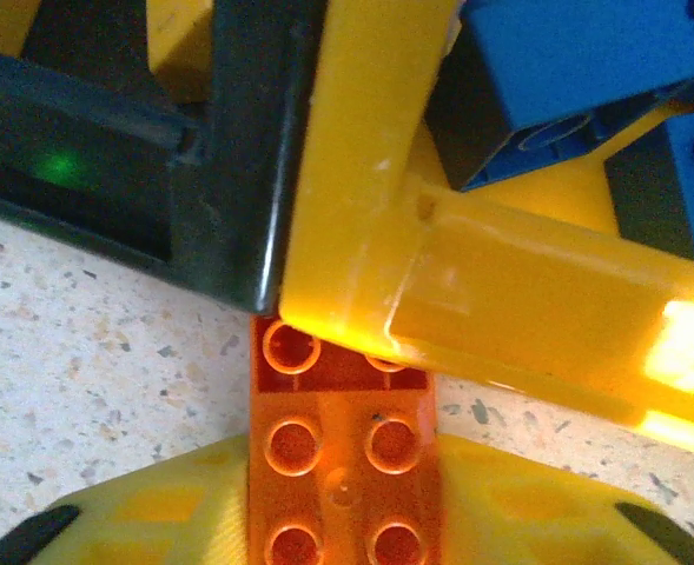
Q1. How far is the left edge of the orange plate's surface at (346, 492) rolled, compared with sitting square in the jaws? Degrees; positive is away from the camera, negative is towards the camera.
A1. -2

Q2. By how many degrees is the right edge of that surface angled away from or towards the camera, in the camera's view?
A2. Away from the camera by 2 deg

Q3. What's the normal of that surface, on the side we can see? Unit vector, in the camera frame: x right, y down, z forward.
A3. x=0.04, y=-0.15, z=-0.99

